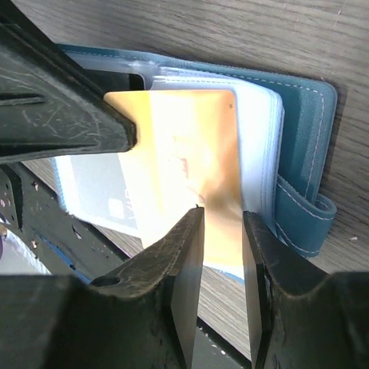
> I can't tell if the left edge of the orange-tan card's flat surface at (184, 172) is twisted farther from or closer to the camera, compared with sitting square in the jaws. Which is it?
Farther.
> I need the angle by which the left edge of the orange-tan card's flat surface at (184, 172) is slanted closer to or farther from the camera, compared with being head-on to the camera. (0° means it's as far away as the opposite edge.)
30° farther.
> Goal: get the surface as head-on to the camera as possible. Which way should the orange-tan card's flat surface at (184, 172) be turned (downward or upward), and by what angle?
Turn it 27° up.
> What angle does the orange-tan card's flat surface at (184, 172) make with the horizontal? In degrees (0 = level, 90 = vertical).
18°.
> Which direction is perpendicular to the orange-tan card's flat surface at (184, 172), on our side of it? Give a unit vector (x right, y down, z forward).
x=-0.46, y=0.43, z=-0.78
